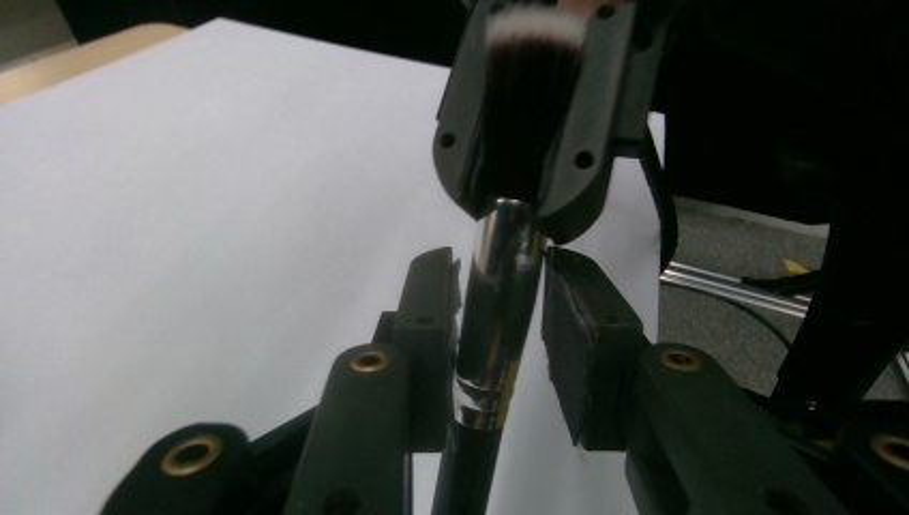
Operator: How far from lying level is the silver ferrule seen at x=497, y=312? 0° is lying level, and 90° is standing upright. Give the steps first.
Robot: Ends: upper x=520, y=201; lower x=473, y=428
Axis, lower to upper (right, down, forward): x=0.17, y=-0.95, z=-0.26
Up: x=0.09, y=-0.72, z=-0.69
Result: 61°.
